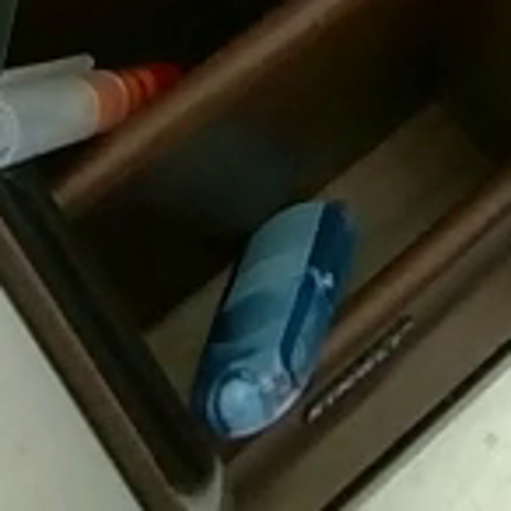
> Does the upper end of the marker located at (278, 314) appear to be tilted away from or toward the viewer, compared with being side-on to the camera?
away
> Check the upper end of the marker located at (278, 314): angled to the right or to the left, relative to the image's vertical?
right
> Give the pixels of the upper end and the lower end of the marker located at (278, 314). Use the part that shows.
(327, 198) and (225, 437)
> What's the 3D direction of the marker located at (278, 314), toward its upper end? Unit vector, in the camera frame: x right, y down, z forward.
(0.23, -0.43, 0.88)
